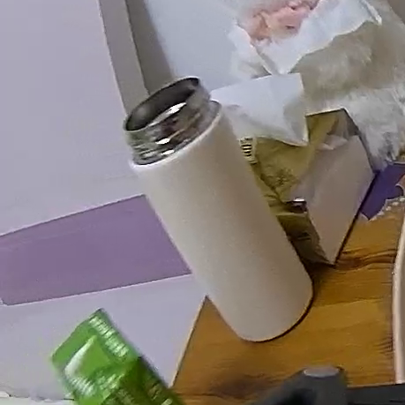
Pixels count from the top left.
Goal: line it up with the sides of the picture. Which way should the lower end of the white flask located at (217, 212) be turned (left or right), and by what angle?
turn it left by 28 deg
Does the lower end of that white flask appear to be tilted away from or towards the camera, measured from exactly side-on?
away
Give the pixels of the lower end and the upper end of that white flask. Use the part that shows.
(287, 329) and (159, 89)
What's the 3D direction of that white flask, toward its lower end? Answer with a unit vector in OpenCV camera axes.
[0.47, 0.78, 0.41]
